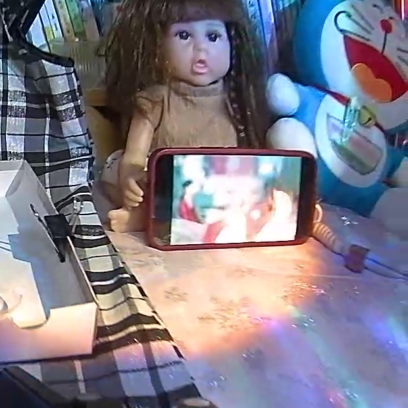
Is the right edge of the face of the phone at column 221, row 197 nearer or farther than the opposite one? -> farther
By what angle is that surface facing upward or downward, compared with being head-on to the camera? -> 13° downward
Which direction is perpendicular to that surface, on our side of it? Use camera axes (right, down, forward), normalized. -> [0.40, 0.22, -0.89]
